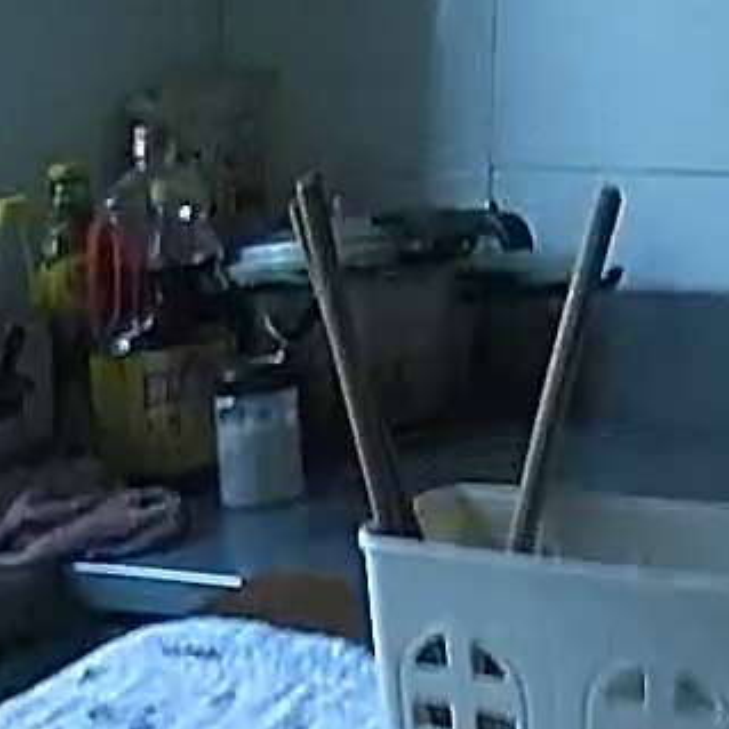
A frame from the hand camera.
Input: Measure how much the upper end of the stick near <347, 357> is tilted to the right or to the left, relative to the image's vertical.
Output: 15 degrees to the left
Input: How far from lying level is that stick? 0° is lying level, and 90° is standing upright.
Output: 71 degrees
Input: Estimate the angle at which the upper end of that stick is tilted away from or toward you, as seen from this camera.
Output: 6 degrees away from me
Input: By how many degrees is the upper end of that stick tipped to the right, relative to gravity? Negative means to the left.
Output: -14
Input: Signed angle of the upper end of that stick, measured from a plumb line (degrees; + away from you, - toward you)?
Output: 14
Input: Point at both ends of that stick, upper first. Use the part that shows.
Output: <299, 173> and <399, 541>
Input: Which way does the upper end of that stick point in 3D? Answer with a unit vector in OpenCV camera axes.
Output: [-0.28, -0.96, 0.09]
